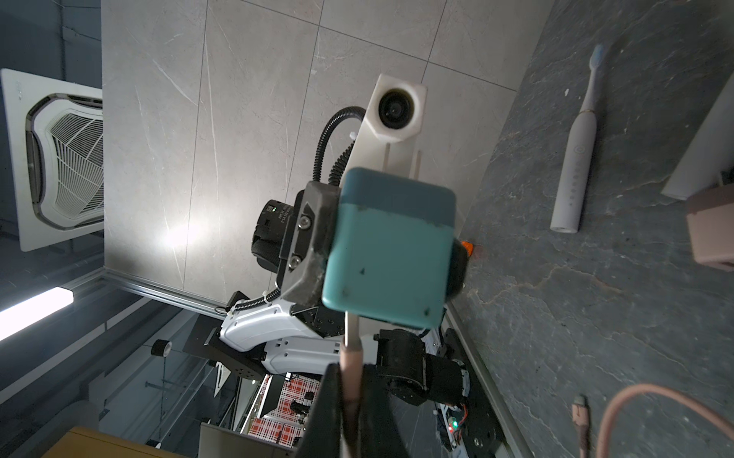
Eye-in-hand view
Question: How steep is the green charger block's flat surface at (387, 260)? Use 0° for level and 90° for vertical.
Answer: 89°

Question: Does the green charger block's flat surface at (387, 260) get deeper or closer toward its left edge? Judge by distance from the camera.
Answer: closer

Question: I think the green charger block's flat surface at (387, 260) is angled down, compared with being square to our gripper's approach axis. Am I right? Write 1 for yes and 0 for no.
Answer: 0

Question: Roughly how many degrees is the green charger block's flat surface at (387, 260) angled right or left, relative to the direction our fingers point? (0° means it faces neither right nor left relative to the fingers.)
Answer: 3° right

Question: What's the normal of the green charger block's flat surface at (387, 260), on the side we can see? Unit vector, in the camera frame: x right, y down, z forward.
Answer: x=0.09, y=-0.09, z=-0.99

